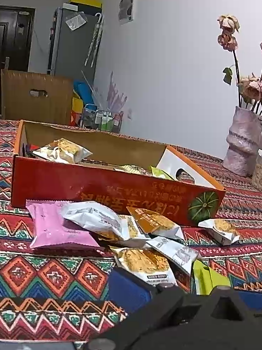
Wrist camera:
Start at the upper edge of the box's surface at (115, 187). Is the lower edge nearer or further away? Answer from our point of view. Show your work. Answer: Normal (right, down, forward): x=0.31, y=0.44, z=-0.85
Result: Further away.
